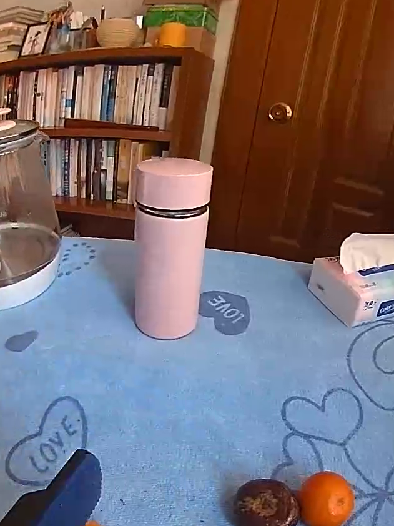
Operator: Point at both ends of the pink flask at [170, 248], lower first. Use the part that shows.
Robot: [167, 338] and [175, 158]
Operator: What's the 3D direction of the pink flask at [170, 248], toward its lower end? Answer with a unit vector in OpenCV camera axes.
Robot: x=-0.07, y=0.88, z=0.47
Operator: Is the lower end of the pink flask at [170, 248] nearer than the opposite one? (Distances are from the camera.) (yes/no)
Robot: No
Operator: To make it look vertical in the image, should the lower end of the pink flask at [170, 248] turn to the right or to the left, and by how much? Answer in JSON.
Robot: {"turn": "right", "degrees": 3}
